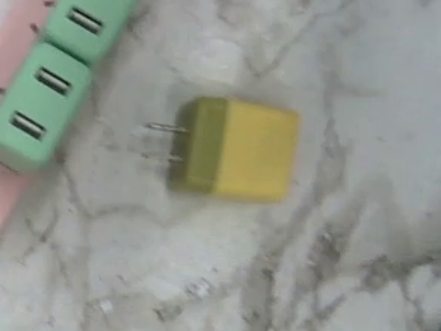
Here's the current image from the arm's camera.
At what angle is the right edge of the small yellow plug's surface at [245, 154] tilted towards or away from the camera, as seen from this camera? away by 26°
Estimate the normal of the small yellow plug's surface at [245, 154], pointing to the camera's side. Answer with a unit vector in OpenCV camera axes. (0.41, -0.07, -0.91)
